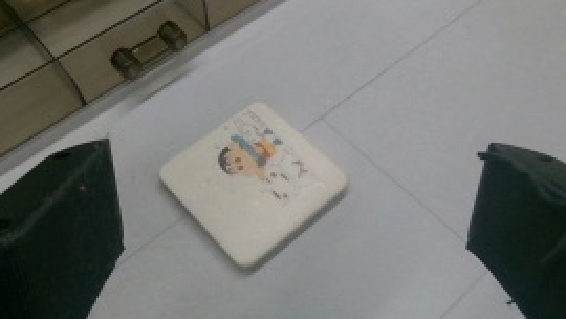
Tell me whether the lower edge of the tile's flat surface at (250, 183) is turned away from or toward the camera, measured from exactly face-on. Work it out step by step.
Normal (right, down, forward): x=0.00, y=-0.54, z=-0.84
Result: Toward the camera.

